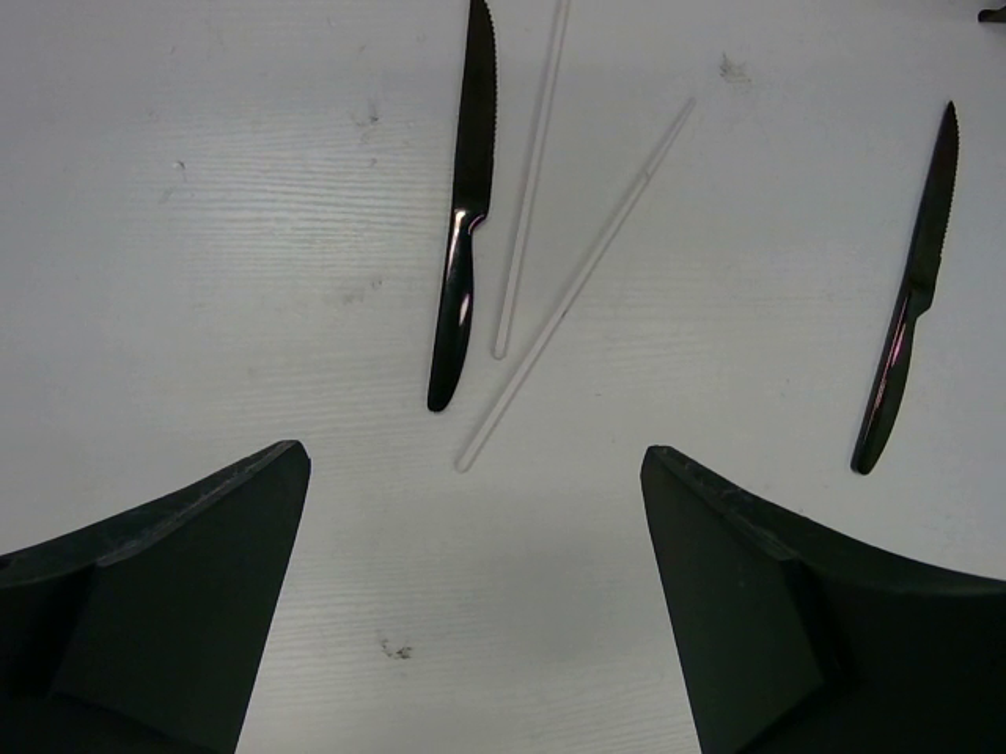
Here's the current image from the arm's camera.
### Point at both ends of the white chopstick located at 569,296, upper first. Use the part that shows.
693,98 and 459,471

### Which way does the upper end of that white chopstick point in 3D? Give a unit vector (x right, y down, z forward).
(0.53, -0.84, 0.07)

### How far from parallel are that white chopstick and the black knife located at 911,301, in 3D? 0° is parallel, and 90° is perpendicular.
18 degrees

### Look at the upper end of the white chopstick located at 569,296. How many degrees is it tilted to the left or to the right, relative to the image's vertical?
right by 32 degrees

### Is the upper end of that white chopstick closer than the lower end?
no

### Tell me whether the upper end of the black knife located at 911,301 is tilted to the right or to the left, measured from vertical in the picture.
right

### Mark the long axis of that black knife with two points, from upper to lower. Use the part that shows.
964,102 and 865,474

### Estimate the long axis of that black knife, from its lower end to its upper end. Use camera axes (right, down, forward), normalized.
(0.25, -0.97, 0.01)

